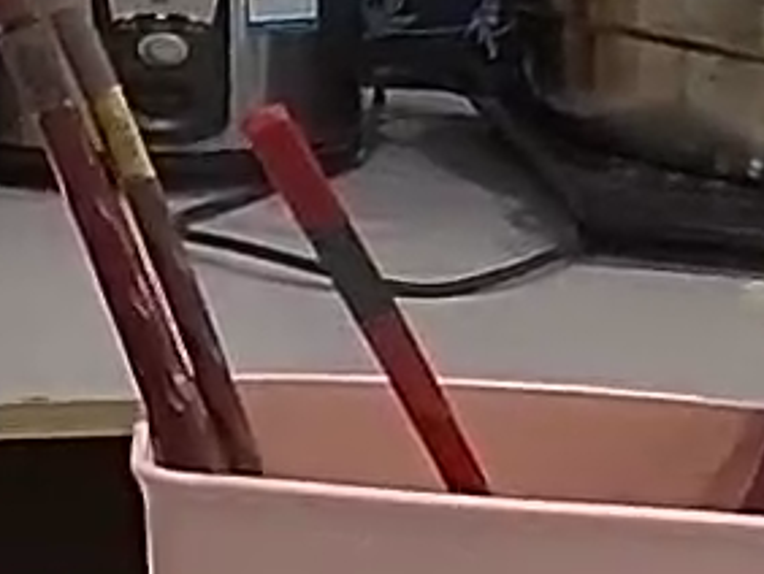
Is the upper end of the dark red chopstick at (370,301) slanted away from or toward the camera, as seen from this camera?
Toward

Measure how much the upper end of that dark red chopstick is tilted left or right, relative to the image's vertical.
29° left

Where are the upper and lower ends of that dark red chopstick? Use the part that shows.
(256,107) and (475,500)

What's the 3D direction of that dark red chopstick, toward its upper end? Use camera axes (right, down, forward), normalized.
x=-0.39, y=-0.75, z=-0.53

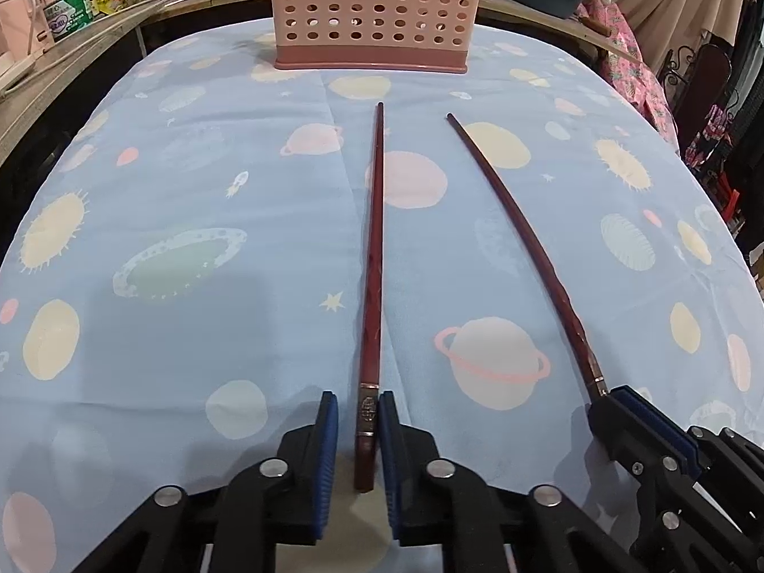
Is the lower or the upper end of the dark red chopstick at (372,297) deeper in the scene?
Upper

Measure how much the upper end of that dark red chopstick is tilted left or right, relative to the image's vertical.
3° right

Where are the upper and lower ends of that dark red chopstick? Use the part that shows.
(380,103) and (362,492)

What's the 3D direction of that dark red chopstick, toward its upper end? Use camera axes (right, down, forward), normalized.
x=0.03, y=-0.85, z=0.53

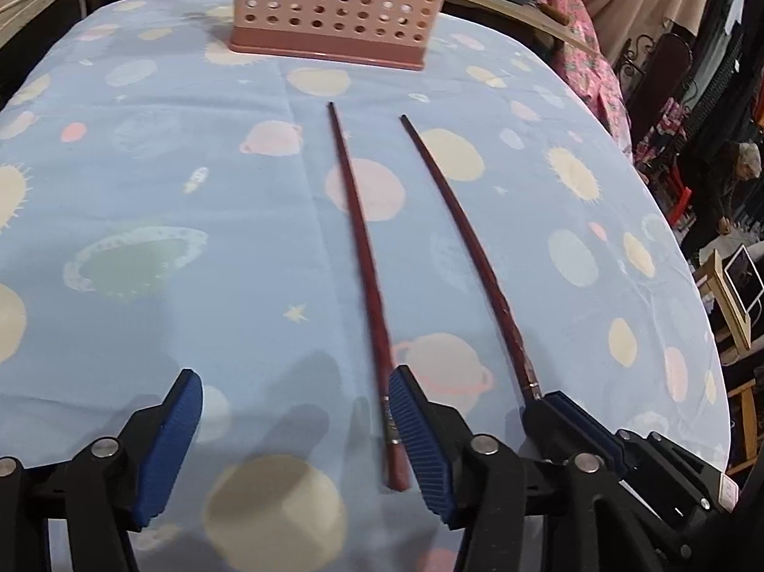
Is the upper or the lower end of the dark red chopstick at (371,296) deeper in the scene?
Upper

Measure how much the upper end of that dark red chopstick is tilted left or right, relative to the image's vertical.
10° left

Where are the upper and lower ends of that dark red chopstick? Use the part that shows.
(330,102) and (397,491)

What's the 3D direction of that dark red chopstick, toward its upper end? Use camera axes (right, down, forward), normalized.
x=-0.17, y=-0.88, z=0.45

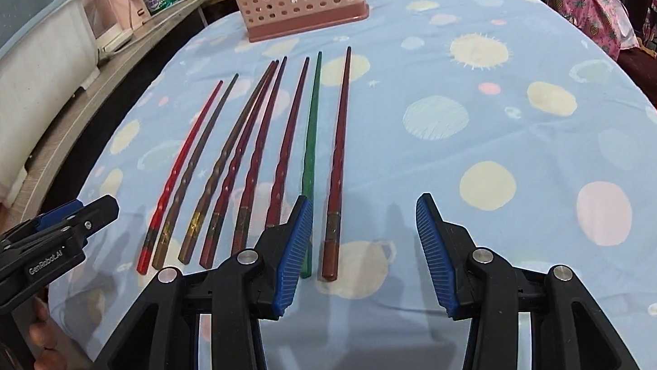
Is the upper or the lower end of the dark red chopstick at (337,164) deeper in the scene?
Upper

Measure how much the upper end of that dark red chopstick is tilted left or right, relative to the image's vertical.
5° right

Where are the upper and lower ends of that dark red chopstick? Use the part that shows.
(349,46) and (329,281)

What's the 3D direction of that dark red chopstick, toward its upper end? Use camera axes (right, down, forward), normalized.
x=0.09, y=-0.82, z=0.56

